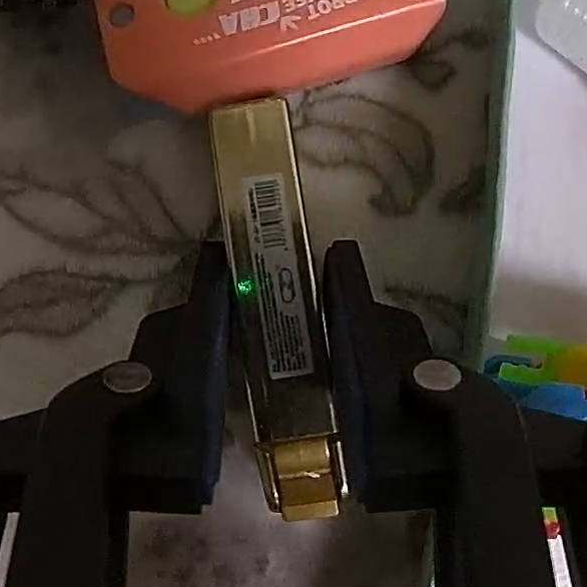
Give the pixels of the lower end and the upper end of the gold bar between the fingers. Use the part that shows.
(312, 519) and (247, 102)
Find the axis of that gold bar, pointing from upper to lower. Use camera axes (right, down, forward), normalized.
x=0.15, y=0.99, z=0.03
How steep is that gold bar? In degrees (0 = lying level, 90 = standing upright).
0 deg
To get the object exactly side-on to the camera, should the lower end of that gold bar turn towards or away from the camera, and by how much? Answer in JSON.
{"turn": "towards", "degrees": 4}
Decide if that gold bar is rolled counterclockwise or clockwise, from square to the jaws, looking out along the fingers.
counterclockwise
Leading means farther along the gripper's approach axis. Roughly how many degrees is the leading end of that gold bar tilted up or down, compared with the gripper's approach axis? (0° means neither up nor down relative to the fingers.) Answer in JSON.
{"direction": "up", "degrees": 59}
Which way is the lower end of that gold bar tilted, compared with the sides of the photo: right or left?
right
